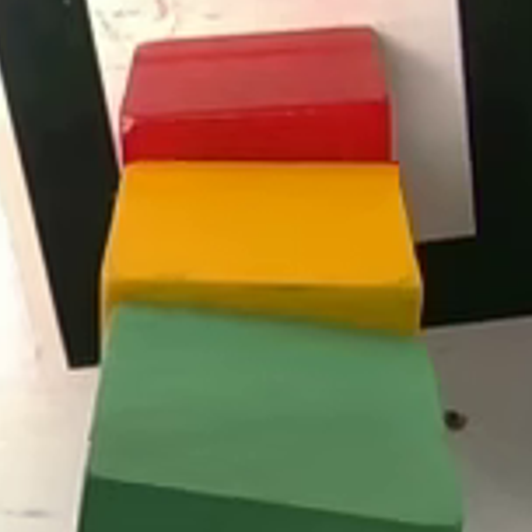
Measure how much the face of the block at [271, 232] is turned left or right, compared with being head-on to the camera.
2 degrees right
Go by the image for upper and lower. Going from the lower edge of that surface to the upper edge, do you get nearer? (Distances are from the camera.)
nope
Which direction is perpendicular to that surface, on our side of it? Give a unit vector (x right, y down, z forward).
(0.02, -0.86, -0.51)
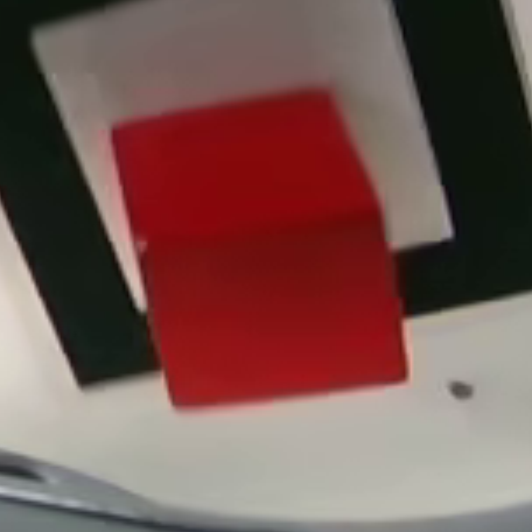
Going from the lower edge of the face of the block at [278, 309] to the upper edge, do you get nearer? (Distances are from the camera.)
yep
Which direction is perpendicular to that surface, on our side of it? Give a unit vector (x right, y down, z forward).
(0.18, 0.51, -0.84)
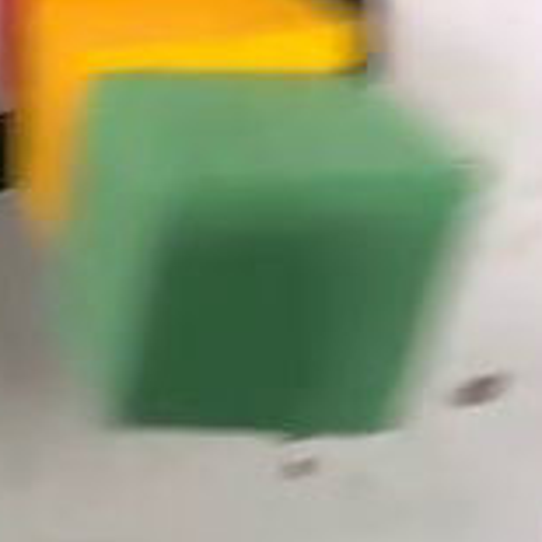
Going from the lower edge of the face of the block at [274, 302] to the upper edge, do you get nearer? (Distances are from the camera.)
yep
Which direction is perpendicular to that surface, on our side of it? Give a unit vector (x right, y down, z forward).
(0.26, 0.49, -0.83)
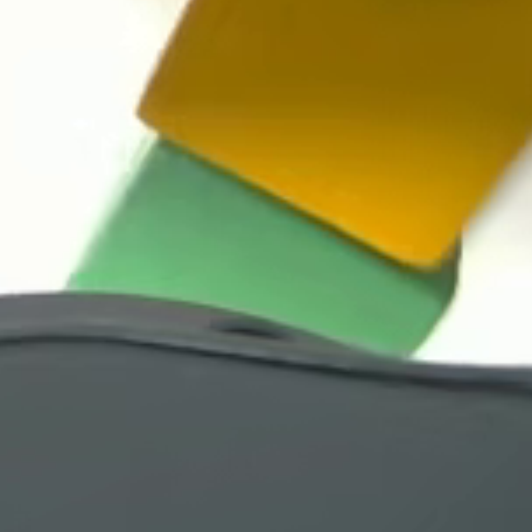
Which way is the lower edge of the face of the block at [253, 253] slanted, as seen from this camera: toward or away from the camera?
away from the camera
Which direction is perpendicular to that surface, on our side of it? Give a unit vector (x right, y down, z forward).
(-0.21, 0.58, -0.79)
